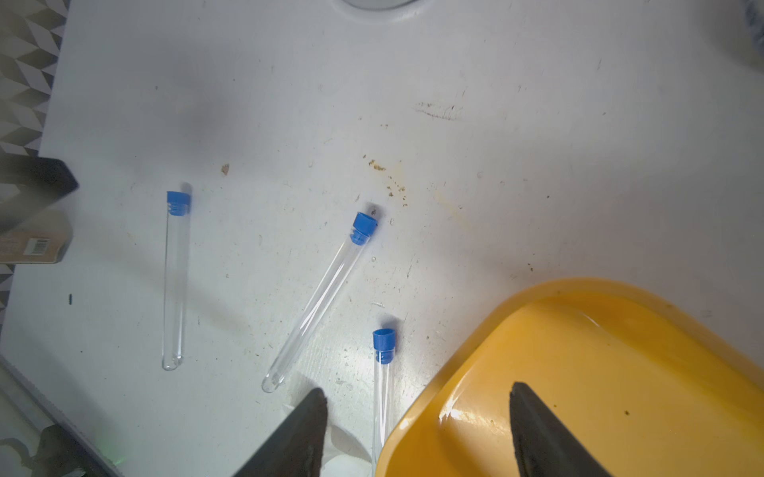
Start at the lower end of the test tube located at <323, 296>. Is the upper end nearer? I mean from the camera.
Yes

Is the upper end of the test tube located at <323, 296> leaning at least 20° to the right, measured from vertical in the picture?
Yes

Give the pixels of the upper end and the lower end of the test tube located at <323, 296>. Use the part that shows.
<371, 216> and <267, 392>

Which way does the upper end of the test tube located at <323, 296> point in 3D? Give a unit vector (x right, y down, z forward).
[0.54, -0.82, -0.18]

